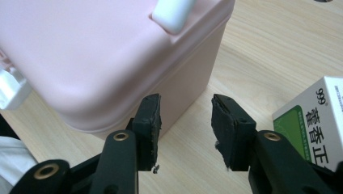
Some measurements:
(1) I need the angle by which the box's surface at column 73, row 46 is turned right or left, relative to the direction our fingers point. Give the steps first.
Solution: Normal (right, down, forward): [-0.06, -0.41, -0.91]
Fingers: [-0.01, -0.31, 0.95]
Result: left by 5°
